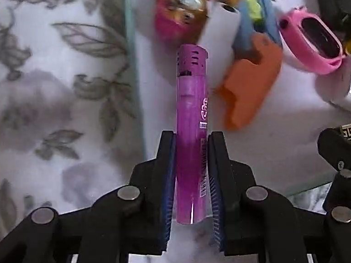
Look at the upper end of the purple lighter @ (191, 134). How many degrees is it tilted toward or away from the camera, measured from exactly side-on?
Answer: toward by 4°
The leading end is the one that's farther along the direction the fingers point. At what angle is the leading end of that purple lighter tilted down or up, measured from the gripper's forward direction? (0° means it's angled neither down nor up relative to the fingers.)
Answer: up by 64°
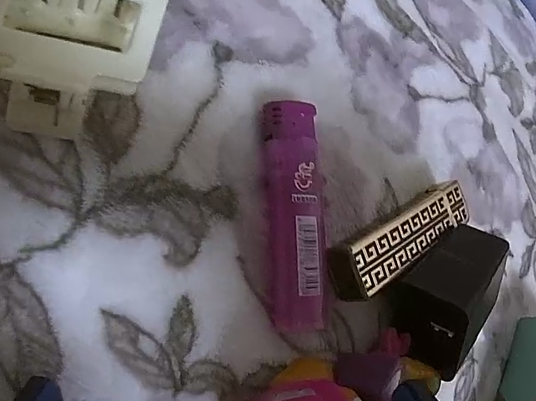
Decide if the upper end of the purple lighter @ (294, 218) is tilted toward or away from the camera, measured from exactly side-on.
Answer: away
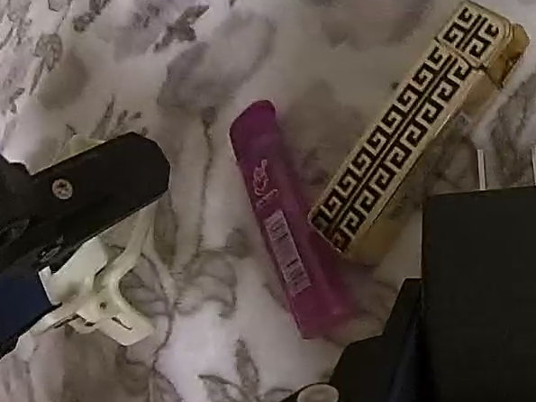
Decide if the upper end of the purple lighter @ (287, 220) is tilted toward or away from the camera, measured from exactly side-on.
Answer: away
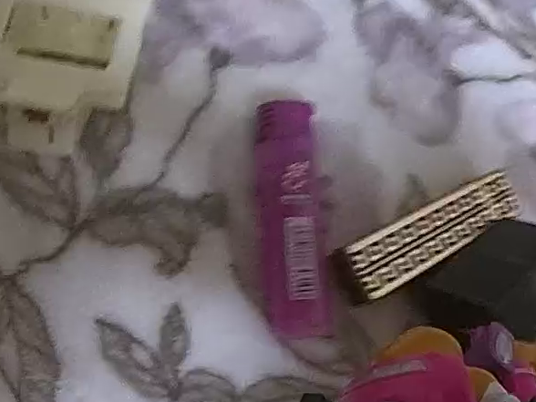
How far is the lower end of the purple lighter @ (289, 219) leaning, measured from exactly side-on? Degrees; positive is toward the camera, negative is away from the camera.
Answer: 13
